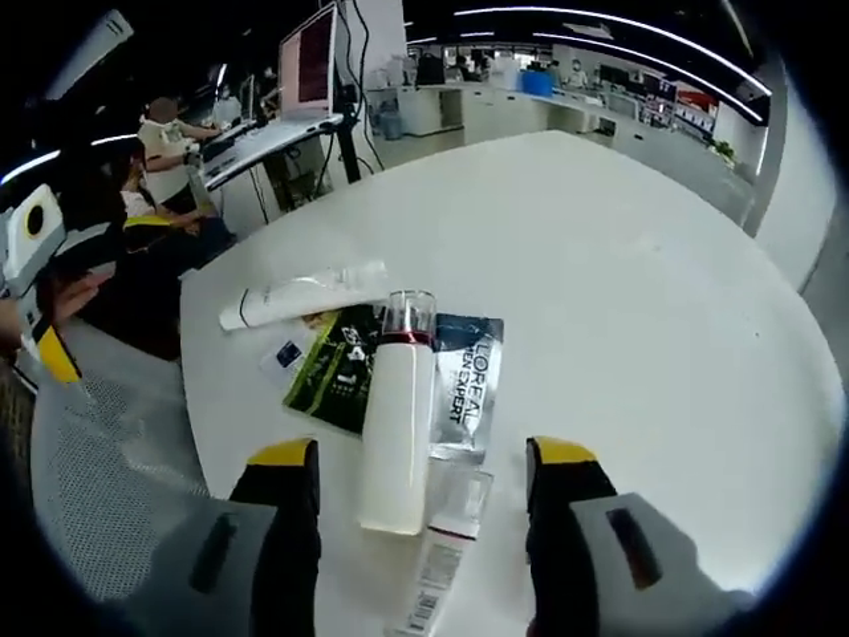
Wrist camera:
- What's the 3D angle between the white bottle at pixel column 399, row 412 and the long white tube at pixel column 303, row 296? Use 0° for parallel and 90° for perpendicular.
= 72°
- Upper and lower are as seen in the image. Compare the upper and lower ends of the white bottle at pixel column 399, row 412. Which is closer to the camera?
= Lower
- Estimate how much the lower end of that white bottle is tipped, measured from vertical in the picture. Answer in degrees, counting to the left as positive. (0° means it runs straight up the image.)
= 5
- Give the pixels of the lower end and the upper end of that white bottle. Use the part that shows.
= column 389, row 533 and column 412, row 289
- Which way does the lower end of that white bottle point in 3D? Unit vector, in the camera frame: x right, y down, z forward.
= x=-0.05, y=0.78, z=-0.63
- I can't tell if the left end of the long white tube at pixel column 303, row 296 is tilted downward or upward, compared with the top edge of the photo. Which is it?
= Down
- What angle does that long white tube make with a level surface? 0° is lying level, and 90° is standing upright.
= 4°
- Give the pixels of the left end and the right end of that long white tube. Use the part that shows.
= column 218, row 318 and column 389, row 277
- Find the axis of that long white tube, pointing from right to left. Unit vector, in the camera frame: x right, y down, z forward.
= x=-0.96, y=0.21, z=-0.16
